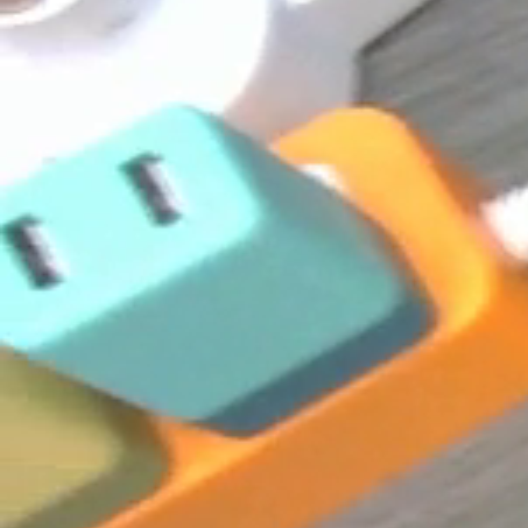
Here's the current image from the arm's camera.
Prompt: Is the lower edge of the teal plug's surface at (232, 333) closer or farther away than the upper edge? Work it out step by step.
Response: Normal (right, down, forward): (0.29, 0.75, -0.59)
Result: Farther away.

